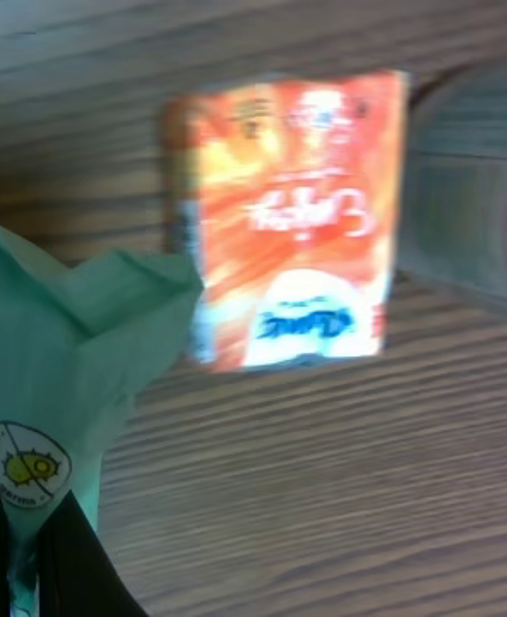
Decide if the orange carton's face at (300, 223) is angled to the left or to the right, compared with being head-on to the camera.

To the right.

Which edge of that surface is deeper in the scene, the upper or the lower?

The lower edge.

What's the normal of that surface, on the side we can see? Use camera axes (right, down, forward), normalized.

x=0.40, y=0.33, z=-0.85

